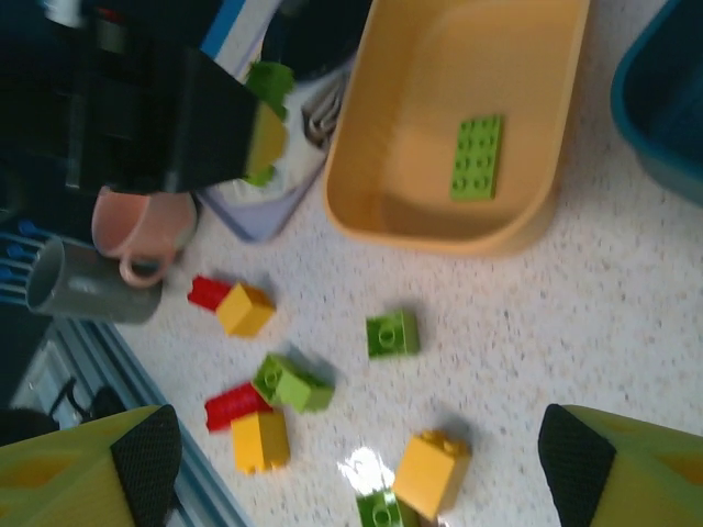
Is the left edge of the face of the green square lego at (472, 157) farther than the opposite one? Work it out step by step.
Normal (right, down, forward): [-0.54, -0.29, -0.79]
Result: Yes

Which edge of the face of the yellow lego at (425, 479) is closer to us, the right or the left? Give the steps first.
Normal (right, down, forward): [-0.55, -0.27, -0.79]
Result: Right

